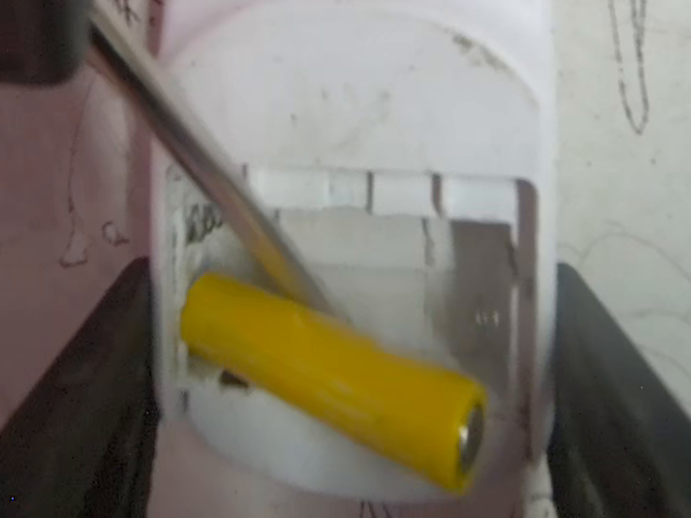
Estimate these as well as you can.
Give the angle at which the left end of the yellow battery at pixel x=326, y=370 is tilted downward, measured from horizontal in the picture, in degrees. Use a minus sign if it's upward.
-28
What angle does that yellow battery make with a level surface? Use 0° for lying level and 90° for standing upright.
17 degrees.
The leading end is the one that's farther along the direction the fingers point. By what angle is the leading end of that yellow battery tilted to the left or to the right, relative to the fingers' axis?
63 degrees left.
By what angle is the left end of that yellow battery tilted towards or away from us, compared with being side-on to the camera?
16 degrees away.
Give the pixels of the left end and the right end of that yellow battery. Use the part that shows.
x=186, y=297 and x=479, y=451
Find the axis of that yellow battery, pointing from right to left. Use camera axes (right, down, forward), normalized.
(-0.90, -0.34, 0.29)
